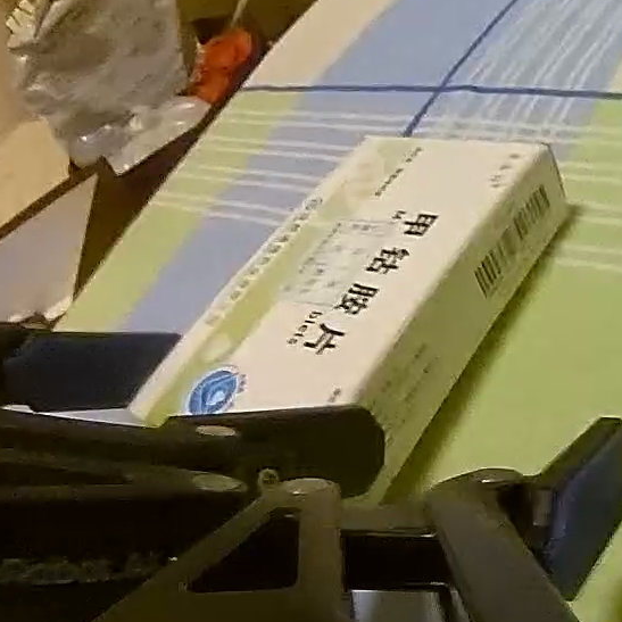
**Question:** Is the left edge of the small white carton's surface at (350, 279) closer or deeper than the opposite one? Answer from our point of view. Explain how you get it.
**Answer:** Normal (right, down, forward): x=-0.42, y=-0.69, z=-0.59
Result: deeper

